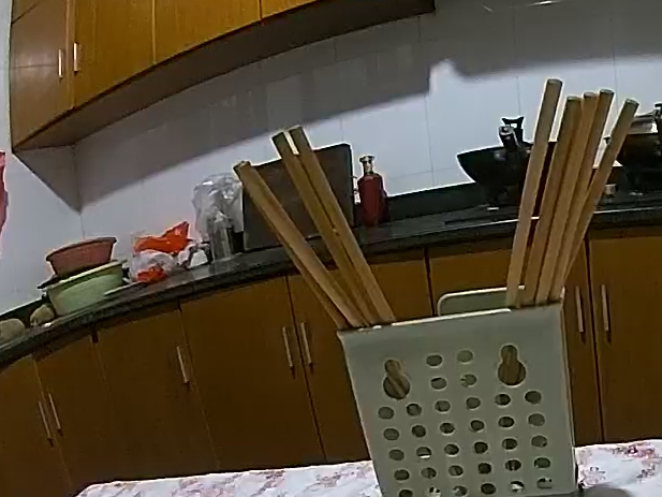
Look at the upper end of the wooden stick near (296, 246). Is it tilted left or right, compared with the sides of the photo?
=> Left
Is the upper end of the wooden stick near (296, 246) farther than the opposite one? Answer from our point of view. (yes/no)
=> No
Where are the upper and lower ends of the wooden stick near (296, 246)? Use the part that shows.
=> (240, 161) and (354, 331)
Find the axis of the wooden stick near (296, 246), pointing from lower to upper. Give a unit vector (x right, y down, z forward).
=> x=-0.54, y=-0.80, z=-0.26
